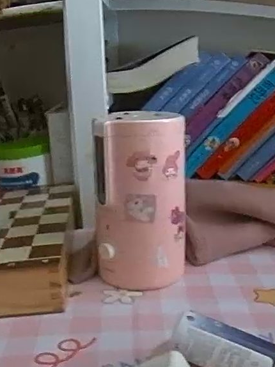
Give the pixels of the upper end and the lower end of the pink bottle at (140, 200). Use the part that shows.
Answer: (137, 111) and (142, 290)
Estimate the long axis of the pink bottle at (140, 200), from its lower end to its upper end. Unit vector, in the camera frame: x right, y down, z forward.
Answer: [-0.03, -0.97, -0.25]
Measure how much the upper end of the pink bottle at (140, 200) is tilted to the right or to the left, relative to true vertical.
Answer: to the left by 1 degree
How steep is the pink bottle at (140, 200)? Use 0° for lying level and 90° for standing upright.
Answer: 89 degrees
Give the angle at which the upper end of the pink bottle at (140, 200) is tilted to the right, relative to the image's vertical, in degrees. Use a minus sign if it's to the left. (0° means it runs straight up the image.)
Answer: -2
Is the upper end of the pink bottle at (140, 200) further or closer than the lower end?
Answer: closer
